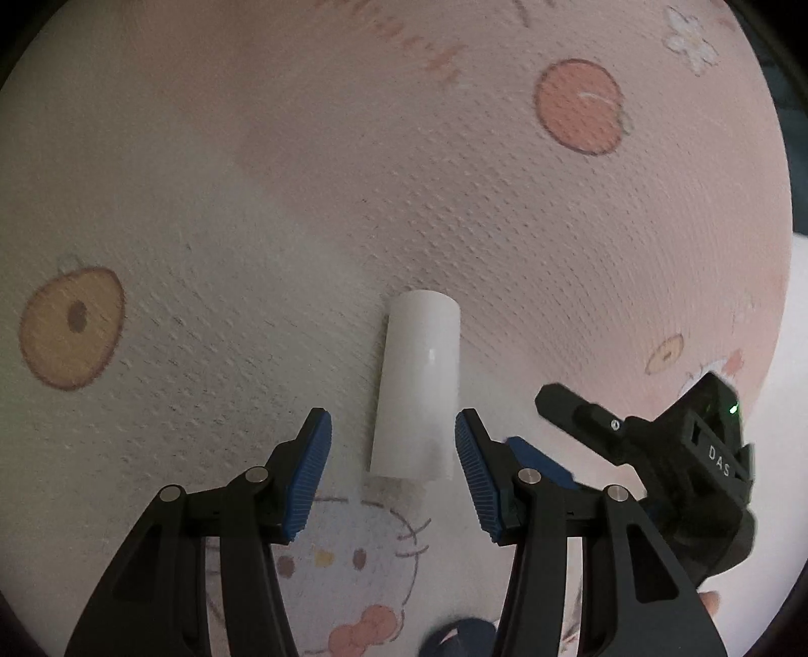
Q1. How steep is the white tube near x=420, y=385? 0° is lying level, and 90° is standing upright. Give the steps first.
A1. Ends: lower x=412, y=480; upper x=426, y=290
Axis, upper to lower (right, down, forward): (-0.08, 0.89, -0.45)
Up: (0.65, -0.31, -0.70)
Result: 1 degree

